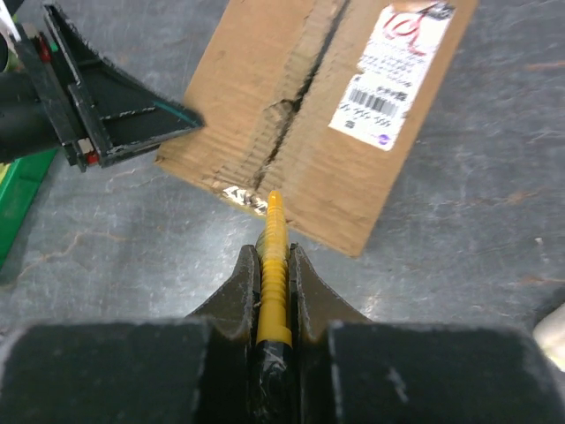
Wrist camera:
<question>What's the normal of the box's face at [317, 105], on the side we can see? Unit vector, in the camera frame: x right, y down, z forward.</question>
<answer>x=-0.13, y=-0.08, z=-0.99</answer>
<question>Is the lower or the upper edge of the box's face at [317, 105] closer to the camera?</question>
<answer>The lower edge</answer>
